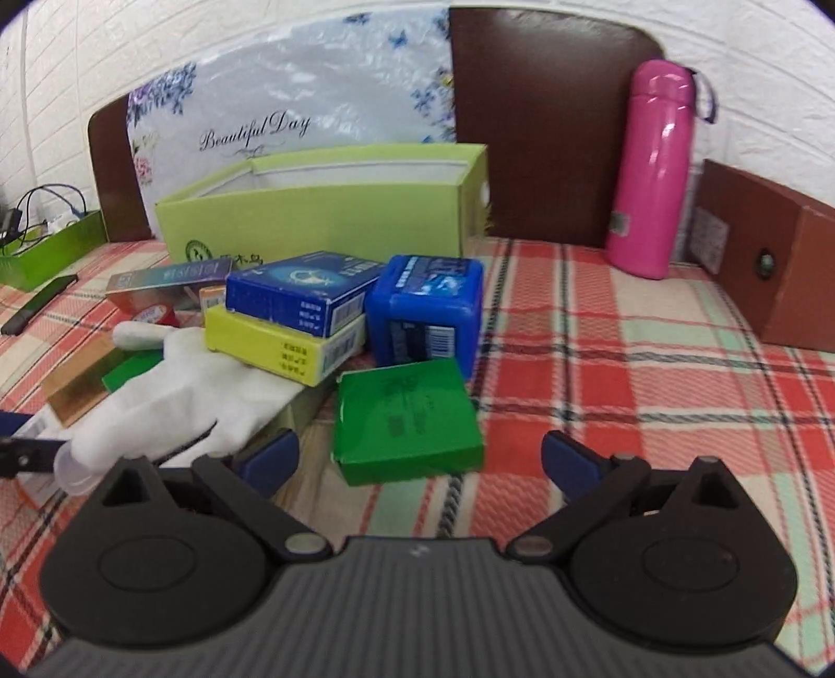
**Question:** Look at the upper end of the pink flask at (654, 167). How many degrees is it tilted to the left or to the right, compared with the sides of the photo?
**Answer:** Right by 8°.

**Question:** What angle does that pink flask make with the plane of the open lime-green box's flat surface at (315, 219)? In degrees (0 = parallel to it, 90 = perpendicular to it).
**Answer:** 15°.

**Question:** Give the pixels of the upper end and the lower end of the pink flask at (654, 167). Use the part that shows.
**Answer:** (662, 59) and (634, 275)

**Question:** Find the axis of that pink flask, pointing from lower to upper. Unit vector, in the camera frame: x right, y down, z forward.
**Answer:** x=0.08, y=-0.90, z=-0.43

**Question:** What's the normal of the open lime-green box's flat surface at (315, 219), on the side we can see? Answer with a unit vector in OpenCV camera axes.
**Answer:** x=-0.26, y=0.62, z=-0.74

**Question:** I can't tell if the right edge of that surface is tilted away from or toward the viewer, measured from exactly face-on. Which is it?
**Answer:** Toward.

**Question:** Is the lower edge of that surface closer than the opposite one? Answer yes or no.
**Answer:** No.

